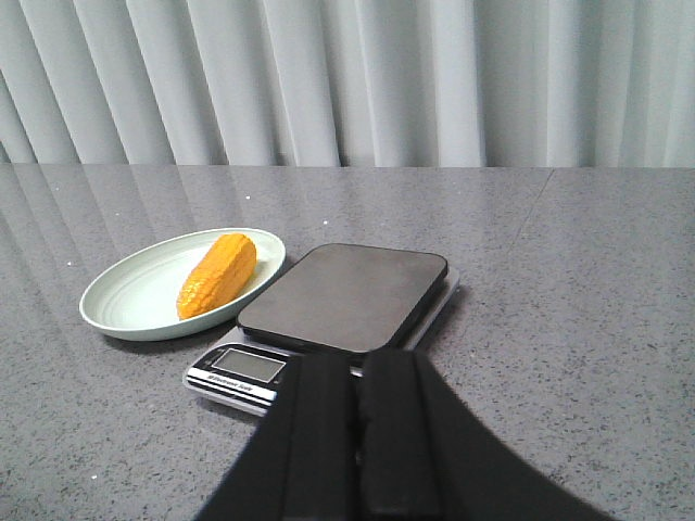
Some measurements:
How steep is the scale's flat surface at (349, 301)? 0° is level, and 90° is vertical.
1 degree
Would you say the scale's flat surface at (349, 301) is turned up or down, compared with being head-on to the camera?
up
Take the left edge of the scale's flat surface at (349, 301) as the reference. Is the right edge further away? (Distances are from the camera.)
no
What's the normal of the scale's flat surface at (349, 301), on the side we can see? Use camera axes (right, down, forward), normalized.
x=-0.16, y=-0.87, z=-0.47
